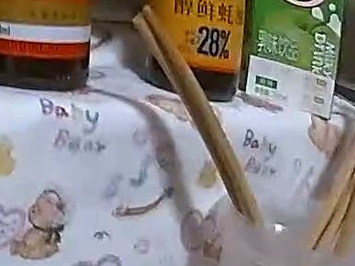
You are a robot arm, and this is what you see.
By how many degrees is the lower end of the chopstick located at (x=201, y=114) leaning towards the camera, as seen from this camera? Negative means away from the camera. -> -25
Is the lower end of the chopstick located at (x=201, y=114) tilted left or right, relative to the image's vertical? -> Right
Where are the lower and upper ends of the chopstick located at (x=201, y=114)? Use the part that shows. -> (x=255, y=225) and (x=137, y=10)
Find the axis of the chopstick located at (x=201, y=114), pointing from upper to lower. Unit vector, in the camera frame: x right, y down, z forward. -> (0.46, 0.79, 0.41)
